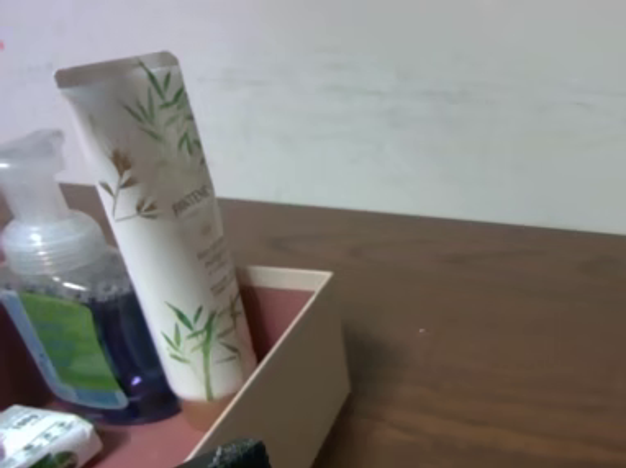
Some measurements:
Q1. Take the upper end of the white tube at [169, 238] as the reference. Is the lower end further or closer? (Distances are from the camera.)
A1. Further.

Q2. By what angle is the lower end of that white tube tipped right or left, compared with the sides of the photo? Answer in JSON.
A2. {"direction": "right", "degrees": 17}

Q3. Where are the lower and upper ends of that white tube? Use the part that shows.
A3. [219, 400] and [113, 53]

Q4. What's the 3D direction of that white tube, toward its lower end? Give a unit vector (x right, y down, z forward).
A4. [0.14, 0.94, 0.31]

